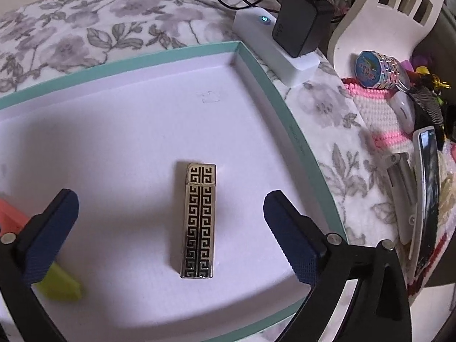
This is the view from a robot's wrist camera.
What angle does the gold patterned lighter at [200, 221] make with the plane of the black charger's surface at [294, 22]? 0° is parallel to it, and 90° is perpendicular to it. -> 32 degrees
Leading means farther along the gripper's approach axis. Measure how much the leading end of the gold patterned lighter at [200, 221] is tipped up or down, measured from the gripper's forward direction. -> 45 degrees up
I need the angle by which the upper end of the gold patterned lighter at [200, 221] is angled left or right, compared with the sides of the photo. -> 3 degrees right
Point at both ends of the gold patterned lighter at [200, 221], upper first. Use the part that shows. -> [202, 163] and [196, 278]
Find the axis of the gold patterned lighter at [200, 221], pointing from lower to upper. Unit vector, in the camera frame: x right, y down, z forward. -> x=-0.03, y=-0.94, z=0.33
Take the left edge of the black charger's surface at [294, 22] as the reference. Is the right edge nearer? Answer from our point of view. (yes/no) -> yes
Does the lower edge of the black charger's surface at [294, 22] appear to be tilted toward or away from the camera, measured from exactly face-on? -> away
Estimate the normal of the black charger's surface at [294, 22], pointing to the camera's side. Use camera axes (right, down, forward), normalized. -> x=-0.81, y=0.47, z=-0.35
